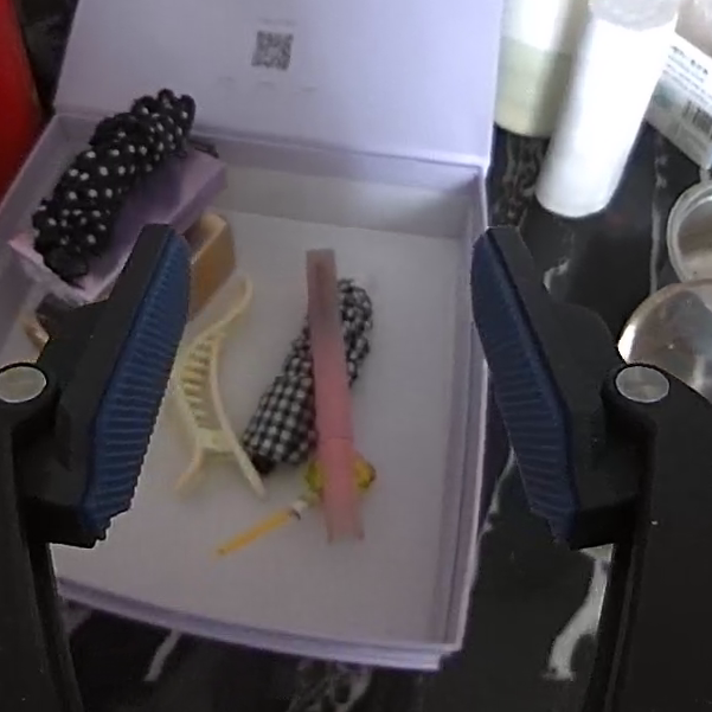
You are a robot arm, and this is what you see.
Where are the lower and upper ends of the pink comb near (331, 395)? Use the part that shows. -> (343, 540) and (320, 250)
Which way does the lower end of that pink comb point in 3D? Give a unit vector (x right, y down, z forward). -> x=0.09, y=0.89, z=-0.45
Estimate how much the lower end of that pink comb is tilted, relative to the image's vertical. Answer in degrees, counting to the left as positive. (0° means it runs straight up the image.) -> -4
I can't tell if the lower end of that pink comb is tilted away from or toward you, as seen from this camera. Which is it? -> Toward me
